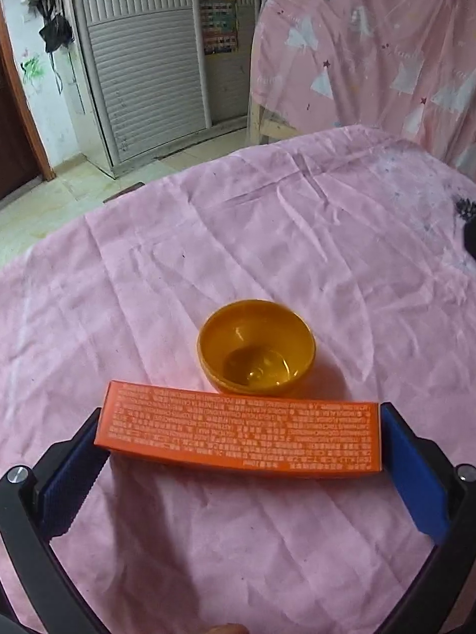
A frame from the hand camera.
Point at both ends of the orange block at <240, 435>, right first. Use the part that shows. <383, 440> and <98, 413>
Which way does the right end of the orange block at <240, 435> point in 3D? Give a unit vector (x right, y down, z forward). x=0.99, y=0.07, z=-0.09
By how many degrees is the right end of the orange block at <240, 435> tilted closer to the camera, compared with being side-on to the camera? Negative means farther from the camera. 3
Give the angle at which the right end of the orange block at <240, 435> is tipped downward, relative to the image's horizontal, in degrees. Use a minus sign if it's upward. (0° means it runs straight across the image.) 5
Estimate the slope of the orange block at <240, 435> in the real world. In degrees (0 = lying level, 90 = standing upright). 0°
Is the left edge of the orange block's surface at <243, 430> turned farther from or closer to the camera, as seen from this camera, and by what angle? 1° farther
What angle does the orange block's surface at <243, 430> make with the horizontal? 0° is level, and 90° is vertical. 1°
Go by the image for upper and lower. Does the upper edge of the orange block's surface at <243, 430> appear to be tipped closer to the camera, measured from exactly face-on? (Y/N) N
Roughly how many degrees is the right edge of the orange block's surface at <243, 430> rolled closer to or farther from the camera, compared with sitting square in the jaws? 2° closer
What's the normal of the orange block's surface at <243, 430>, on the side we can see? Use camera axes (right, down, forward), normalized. x=-0.03, y=-0.56, z=-0.83
